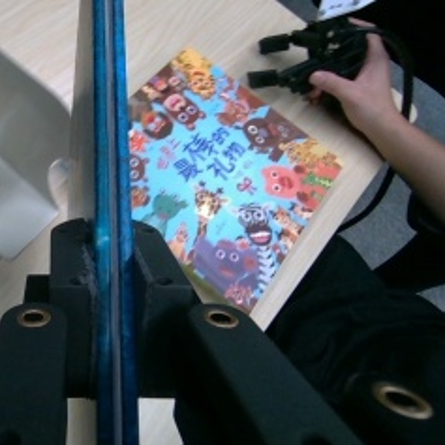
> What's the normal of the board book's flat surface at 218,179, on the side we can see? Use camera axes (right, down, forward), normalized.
(0.46, -0.39, -0.80)
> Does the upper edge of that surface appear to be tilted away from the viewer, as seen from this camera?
yes
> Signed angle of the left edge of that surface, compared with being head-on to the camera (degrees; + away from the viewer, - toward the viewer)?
-30
